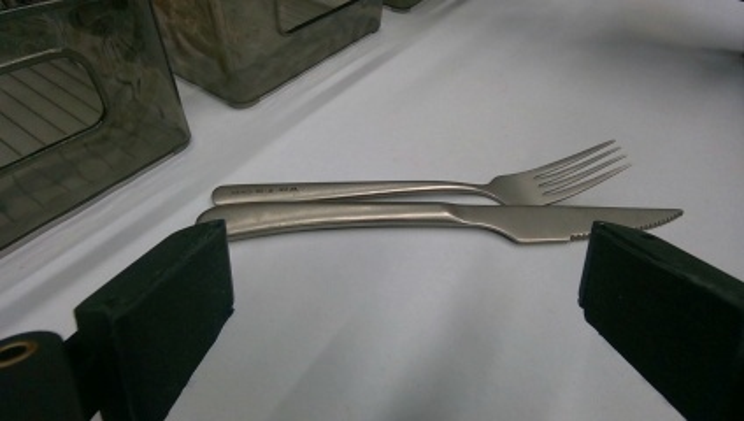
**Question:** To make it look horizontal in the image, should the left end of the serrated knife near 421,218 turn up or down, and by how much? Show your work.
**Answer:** Ends: left 197,213; right 681,223
Result: turn it down by 1 degree

